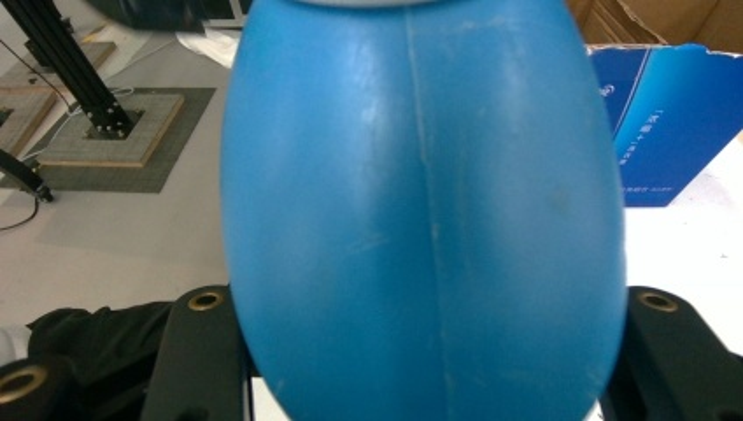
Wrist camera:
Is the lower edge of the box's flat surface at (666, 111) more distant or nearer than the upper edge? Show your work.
Normal (right, down, forward): [-0.02, 0.80, -0.59]
Result: More distant.
